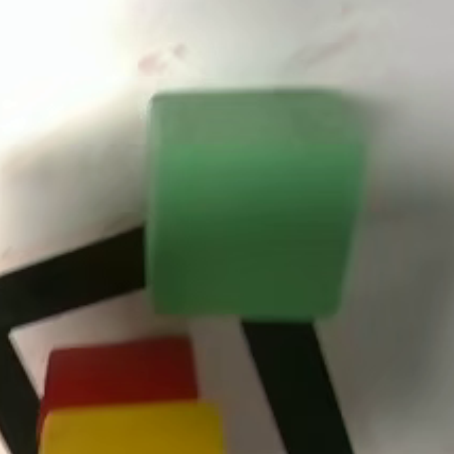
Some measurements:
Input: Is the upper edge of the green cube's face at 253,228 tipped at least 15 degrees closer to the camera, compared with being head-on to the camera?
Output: Yes.
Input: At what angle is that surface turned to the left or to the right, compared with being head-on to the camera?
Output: 9 degrees to the right.
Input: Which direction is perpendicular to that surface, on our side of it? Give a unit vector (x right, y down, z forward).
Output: (0.12, 0.41, -0.91)
